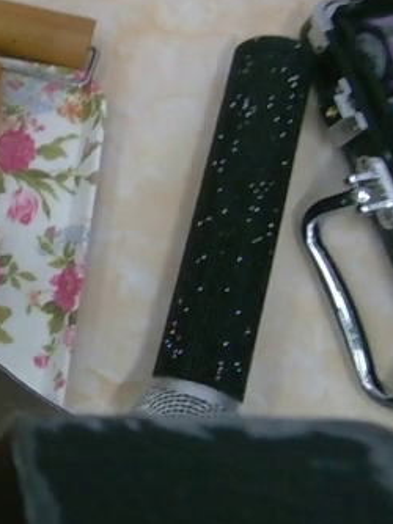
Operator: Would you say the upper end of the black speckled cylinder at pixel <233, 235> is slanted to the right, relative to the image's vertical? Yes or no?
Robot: Yes
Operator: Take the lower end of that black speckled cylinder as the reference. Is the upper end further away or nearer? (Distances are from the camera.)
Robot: Further away
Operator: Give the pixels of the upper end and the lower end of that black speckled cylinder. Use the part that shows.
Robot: <275, 36> and <191, 430>
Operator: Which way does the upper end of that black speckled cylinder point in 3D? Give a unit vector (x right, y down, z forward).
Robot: (0.21, -0.92, 0.32)
